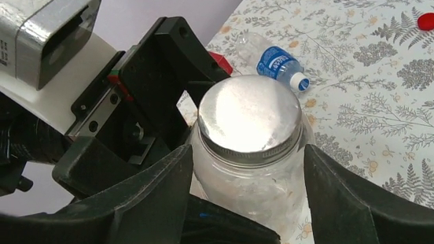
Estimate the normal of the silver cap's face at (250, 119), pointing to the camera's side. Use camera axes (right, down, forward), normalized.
x=-0.14, y=-0.61, z=-0.78

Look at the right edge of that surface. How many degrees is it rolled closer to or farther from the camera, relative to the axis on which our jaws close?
closer by 3 degrees

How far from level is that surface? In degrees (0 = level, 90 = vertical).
26 degrees

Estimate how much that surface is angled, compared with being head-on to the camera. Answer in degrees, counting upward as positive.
38

